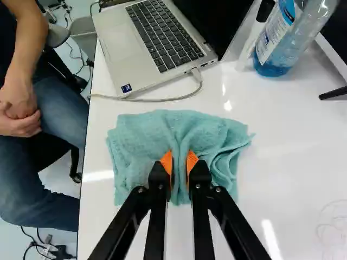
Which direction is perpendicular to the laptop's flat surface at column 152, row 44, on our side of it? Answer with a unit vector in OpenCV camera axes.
[-0.08, -0.38, -0.92]
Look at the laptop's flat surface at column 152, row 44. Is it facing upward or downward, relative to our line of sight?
upward
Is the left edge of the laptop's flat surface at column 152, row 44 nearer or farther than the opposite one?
farther
